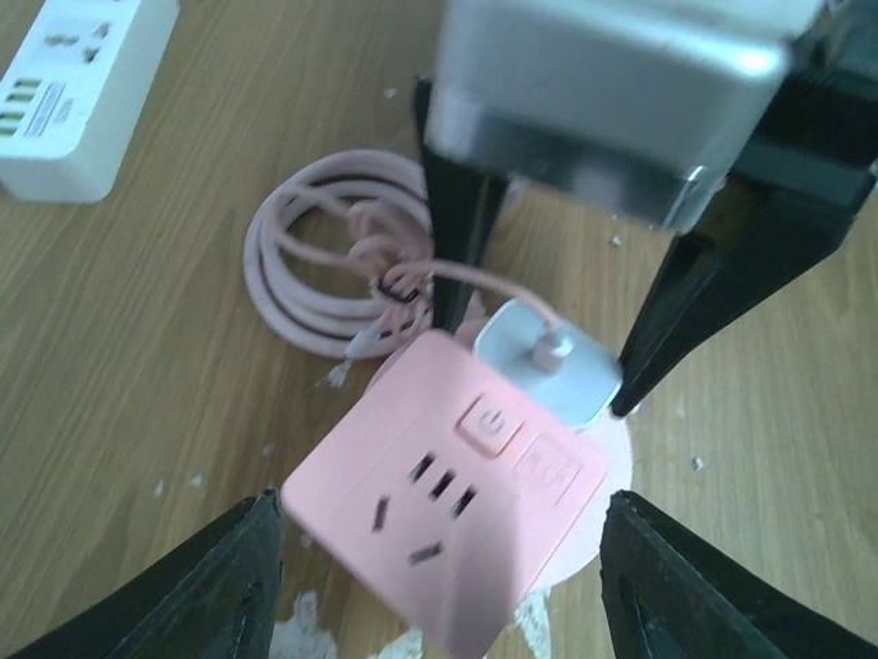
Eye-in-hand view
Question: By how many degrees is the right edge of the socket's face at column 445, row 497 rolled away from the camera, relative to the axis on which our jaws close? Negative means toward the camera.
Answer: 3

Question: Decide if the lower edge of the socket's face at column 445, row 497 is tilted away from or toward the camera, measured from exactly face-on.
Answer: Toward the camera

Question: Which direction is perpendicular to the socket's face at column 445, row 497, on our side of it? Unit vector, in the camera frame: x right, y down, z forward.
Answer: [0.03, -0.43, -0.90]

